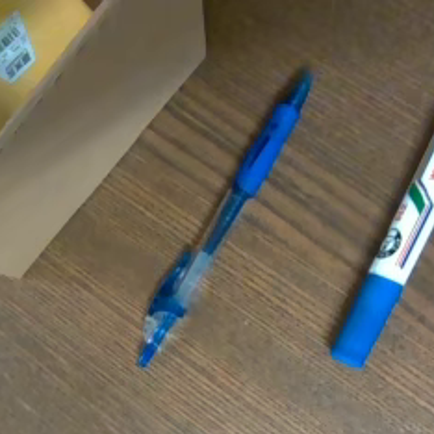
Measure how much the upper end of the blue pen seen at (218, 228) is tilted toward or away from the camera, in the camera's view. Away by 5°.
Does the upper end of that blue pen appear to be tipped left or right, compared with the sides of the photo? Right.
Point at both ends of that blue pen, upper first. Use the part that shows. (312, 75) and (135, 363)
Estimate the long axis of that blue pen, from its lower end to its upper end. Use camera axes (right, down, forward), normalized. (0.51, -0.85, 0.10)
